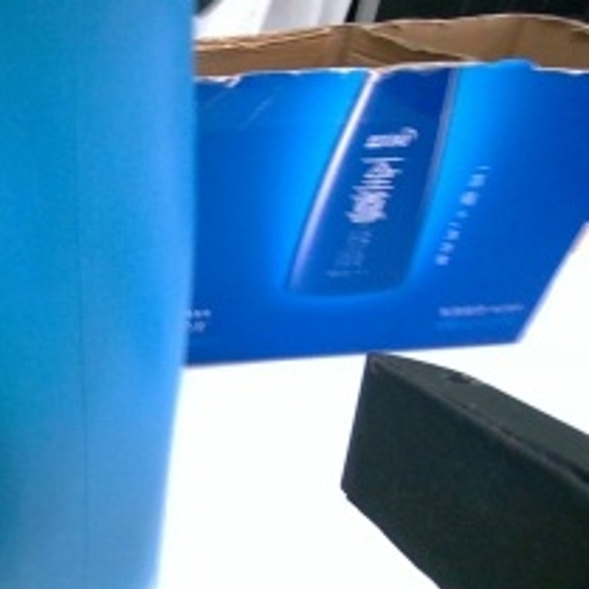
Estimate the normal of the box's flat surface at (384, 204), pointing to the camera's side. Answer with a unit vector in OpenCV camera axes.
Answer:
x=0.38, y=0.53, z=-0.75
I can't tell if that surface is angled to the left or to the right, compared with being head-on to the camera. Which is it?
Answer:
Right.
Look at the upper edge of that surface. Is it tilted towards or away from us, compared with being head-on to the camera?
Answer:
Towards.
